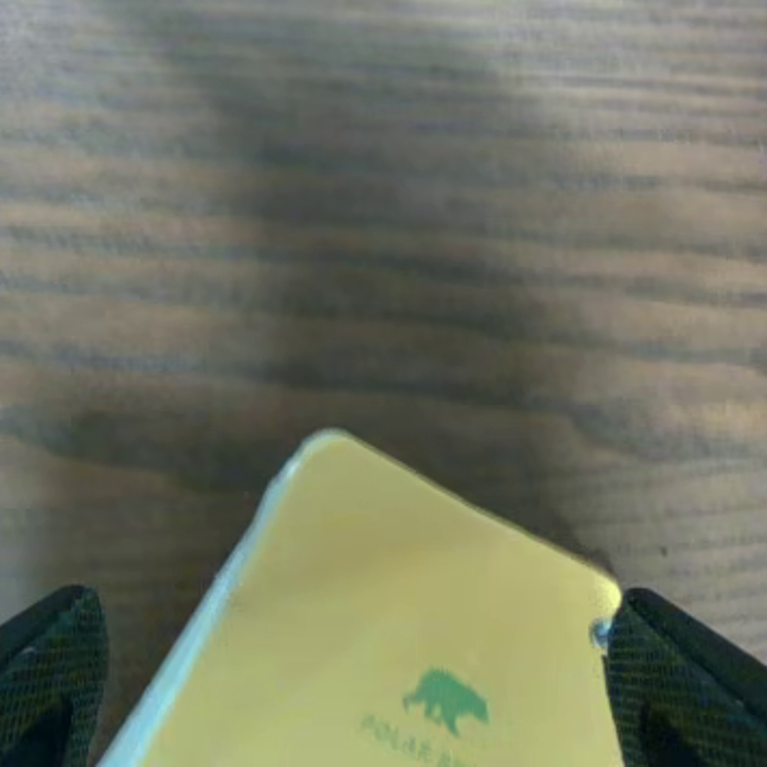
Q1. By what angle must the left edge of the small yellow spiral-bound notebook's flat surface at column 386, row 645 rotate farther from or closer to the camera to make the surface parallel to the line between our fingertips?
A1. Turn it farther from the camera by 7 deg.

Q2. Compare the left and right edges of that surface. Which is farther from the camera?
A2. The right edge.

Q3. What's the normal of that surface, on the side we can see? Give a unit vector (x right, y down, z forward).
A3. (0.16, -0.26, -0.95)

